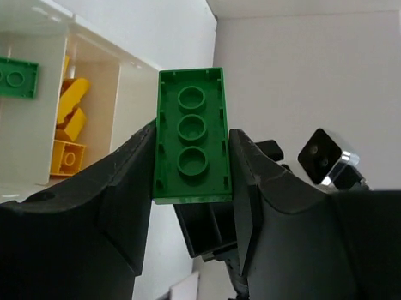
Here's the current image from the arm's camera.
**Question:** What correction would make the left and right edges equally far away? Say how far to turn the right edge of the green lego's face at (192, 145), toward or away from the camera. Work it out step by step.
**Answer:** Normal (right, down, forward): [-0.08, -0.50, -0.86]
Result: Turn it away from the camera by 7 deg

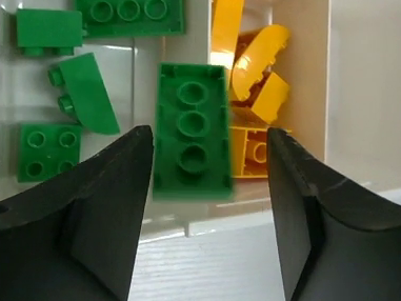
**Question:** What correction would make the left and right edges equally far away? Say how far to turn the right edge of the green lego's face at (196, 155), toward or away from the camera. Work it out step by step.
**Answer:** Normal (right, down, forward): [0.03, -0.39, -0.92]
Result: Turn it toward the camera by 1 deg

